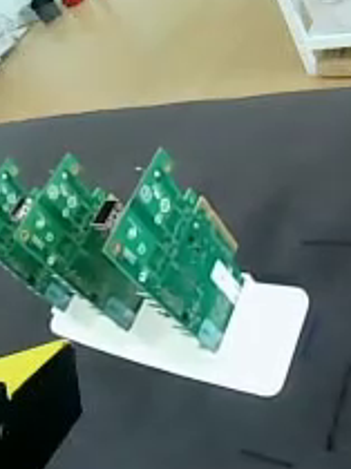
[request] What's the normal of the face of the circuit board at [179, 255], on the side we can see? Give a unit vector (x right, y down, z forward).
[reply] (0.78, 0.09, -0.62)
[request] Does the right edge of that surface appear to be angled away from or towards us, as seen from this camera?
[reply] away from us
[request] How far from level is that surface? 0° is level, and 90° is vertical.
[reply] 89°
